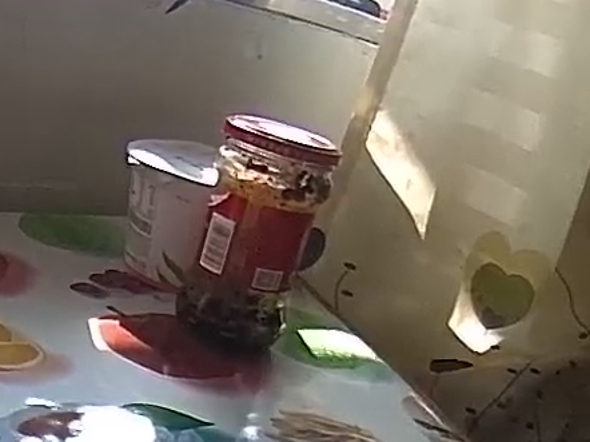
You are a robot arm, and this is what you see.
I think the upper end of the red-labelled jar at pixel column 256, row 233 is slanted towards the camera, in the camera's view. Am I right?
yes
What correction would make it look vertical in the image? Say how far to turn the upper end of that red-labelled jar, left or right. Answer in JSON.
{"turn": "left", "degrees": 18}
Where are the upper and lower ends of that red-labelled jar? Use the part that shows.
column 292, row 125 and column 221, row 343
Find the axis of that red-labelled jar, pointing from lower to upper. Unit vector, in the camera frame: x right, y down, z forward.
x=0.32, y=-0.92, z=-0.23
